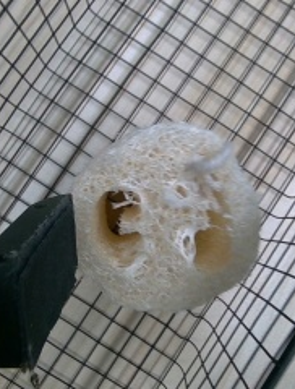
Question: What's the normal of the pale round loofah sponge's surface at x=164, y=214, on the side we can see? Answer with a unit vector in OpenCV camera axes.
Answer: (-0.09, 0.22, -0.97)

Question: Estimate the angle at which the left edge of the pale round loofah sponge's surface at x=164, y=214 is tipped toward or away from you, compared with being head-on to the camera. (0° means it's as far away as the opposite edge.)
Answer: 3° away from me

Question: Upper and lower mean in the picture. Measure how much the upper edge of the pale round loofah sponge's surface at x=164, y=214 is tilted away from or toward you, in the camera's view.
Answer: 16° toward me

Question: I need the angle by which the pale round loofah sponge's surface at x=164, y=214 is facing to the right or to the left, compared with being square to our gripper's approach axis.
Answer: 2° to the left

